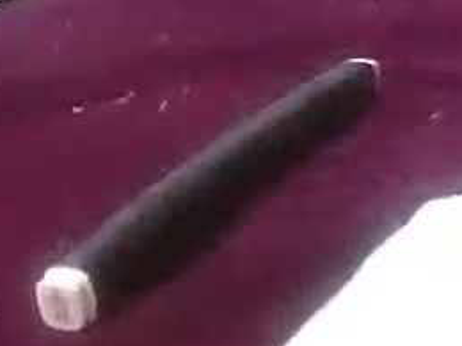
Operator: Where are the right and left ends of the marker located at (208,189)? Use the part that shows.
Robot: (379,67) and (46,325)
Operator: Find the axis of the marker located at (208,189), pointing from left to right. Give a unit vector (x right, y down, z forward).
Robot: (0.52, -0.39, 0.76)
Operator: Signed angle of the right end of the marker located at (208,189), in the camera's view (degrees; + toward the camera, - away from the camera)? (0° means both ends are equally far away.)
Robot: -51
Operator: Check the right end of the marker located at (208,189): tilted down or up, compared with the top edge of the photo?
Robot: Up.
